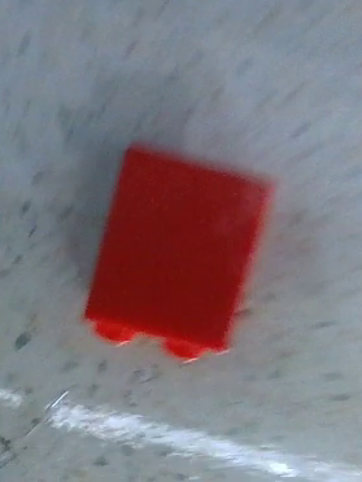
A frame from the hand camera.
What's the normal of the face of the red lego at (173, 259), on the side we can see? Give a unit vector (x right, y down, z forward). x=0.10, y=0.23, z=-0.97
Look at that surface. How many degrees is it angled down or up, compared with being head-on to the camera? 16° down
